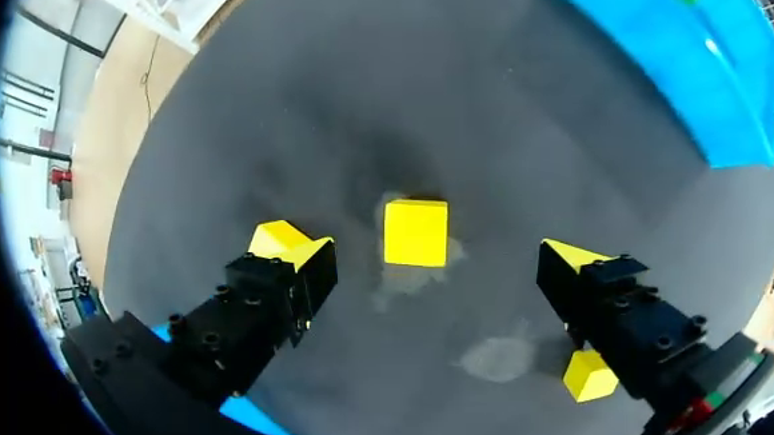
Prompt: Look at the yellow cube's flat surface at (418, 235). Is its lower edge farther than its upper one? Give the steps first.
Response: Normal (right, down, forward): [-0.18, 0.13, -0.97]
Result: Yep

